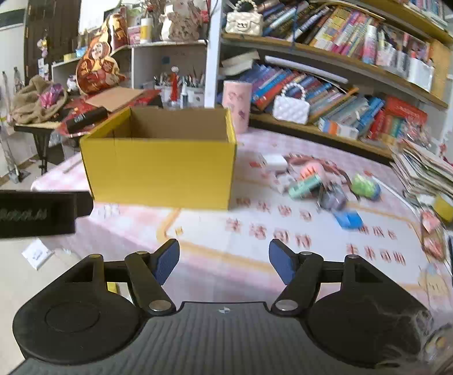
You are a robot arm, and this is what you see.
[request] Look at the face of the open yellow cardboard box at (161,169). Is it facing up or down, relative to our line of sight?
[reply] Down
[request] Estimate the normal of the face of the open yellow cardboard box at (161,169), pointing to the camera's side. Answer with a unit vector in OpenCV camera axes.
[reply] [0.02, 0.56, -0.83]
